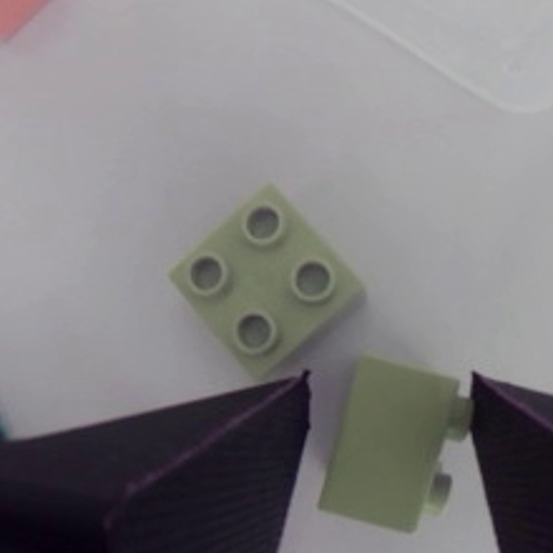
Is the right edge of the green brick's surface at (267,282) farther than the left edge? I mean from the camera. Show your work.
Normal (right, down, forward): (-0.24, -0.15, -0.96)
Result: no
